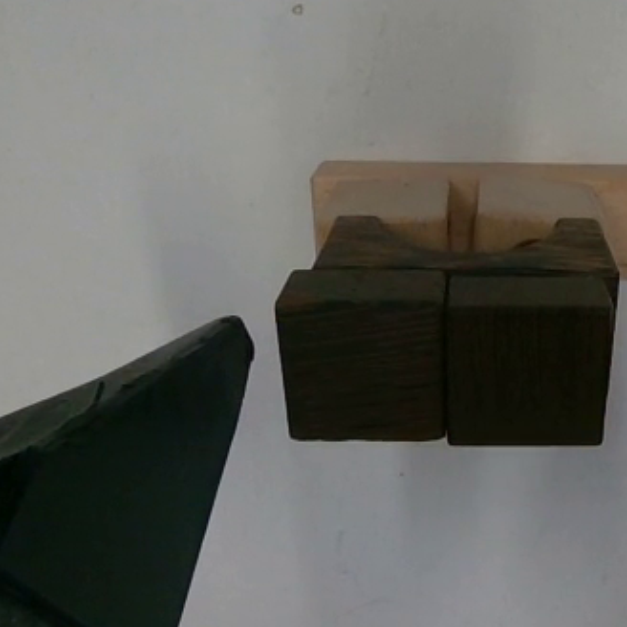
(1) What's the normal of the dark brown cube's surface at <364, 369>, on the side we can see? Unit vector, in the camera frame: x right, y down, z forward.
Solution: x=-0.16, y=0.44, z=-0.88
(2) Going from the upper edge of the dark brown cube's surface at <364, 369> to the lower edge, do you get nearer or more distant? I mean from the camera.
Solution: More distant
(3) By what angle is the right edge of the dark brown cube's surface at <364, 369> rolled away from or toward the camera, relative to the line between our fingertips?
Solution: Away from the camera by 2 deg
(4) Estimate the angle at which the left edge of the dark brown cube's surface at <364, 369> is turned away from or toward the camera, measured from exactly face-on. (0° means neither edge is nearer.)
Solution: Away from the camera by 7 deg
